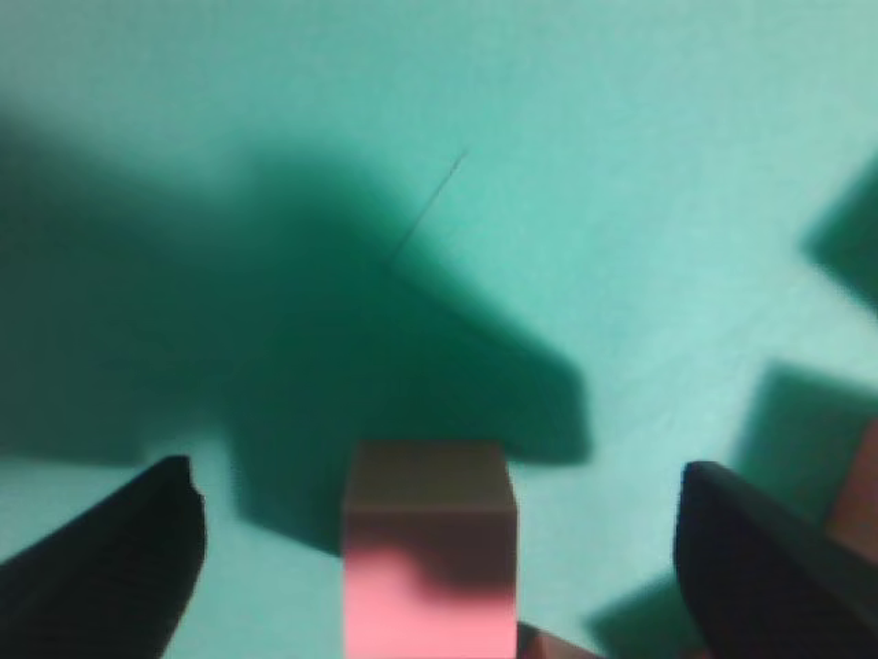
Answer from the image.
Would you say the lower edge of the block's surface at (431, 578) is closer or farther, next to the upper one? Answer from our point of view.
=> farther
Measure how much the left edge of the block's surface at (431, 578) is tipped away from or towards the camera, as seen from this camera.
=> 3 degrees towards
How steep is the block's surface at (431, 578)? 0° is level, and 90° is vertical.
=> 9 degrees
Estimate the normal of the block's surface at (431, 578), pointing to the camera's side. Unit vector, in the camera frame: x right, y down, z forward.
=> (0.06, 0.10, -0.99)
